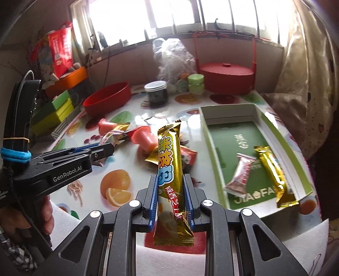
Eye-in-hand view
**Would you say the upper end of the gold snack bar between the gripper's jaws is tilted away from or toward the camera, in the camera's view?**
Away from the camera

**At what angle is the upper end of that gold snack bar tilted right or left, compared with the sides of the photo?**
2° left

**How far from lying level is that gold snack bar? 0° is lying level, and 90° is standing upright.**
9°

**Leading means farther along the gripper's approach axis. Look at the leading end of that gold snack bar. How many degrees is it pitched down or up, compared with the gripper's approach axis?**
39° up

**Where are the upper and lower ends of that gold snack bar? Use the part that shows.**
(x=168, y=120) and (x=172, y=247)

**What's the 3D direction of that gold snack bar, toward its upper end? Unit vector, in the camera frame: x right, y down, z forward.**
[-0.02, -0.77, 0.63]

